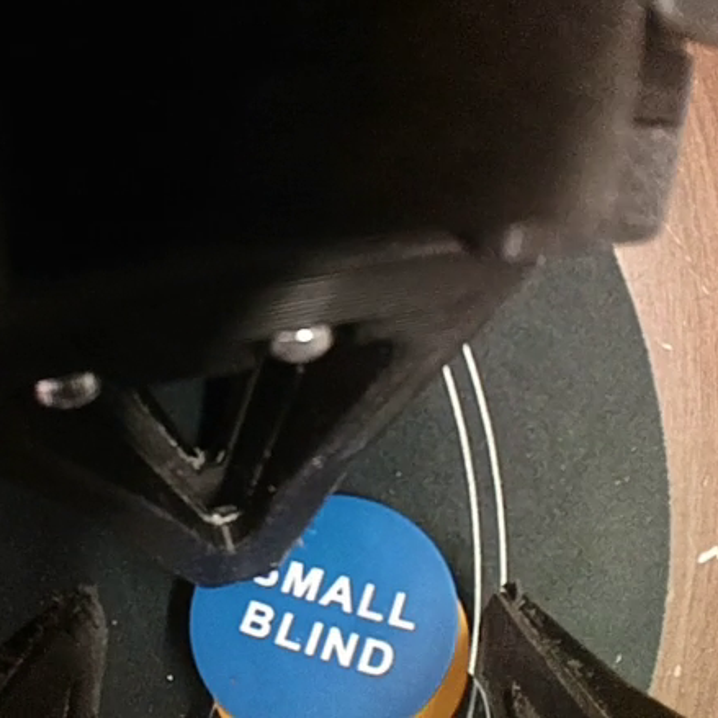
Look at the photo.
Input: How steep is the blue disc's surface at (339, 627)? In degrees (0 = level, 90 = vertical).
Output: 24°
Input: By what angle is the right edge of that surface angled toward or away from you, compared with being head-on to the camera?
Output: toward by 1°
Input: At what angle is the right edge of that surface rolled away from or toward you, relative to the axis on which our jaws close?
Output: toward by 5°
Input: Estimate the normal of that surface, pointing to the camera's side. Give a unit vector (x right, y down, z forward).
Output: (0.01, -0.49, -0.87)
